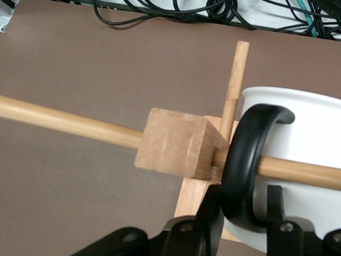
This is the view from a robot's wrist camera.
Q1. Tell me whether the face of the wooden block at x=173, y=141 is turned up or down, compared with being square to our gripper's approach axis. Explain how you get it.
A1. Normal (right, down, forward): (-0.28, -0.13, -0.95)
Fingers: (0.28, -0.19, 0.94)
Result: up

